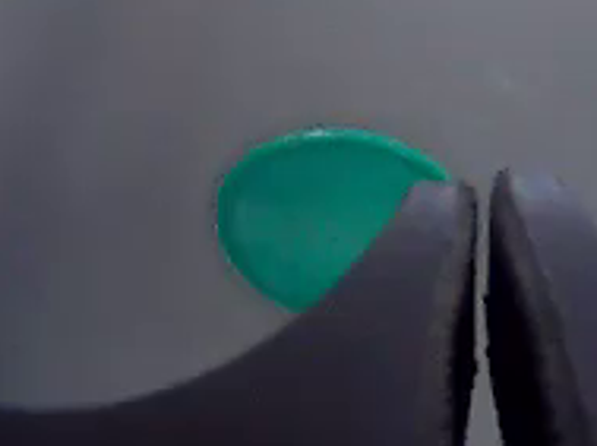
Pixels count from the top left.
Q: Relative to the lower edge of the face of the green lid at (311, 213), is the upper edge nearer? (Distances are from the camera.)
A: No.
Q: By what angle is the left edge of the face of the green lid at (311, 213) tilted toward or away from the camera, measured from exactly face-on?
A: 5 degrees away from the camera.
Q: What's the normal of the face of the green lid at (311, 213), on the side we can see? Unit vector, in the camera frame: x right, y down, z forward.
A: x=-0.08, y=-0.44, z=-0.89
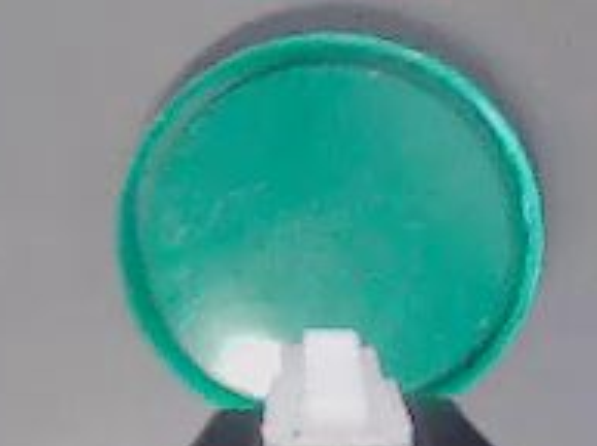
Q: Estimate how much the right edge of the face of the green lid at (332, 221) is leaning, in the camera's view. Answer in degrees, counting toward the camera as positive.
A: -3
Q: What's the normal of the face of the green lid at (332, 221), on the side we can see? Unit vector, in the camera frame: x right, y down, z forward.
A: x=0.01, y=0.19, z=-0.98
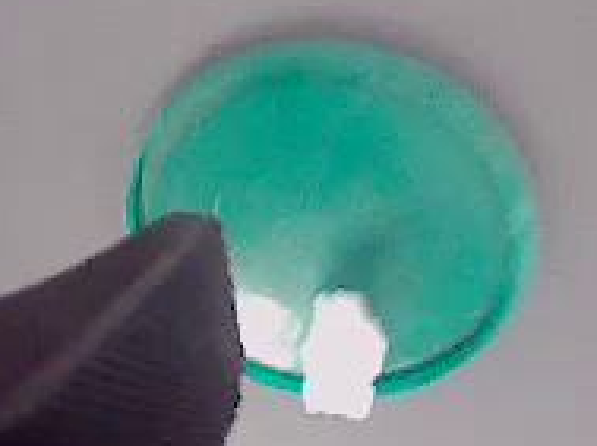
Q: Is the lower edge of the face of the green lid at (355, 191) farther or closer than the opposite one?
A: Farther.
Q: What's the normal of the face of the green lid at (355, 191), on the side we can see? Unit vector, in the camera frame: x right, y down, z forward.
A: x=0.00, y=0.32, z=-0.95
